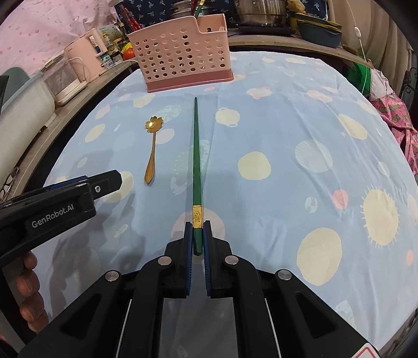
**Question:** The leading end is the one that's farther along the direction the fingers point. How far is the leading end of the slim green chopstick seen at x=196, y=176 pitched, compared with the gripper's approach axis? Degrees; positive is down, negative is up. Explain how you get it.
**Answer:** Ends: upper x=195, y=97; lower x=198, y=255
Axis, lower to upper (right, down, forward): [-0.06, -0.78, 0.63]
Fingers: [-0.06, -0.22, 0.97]
Result: -38

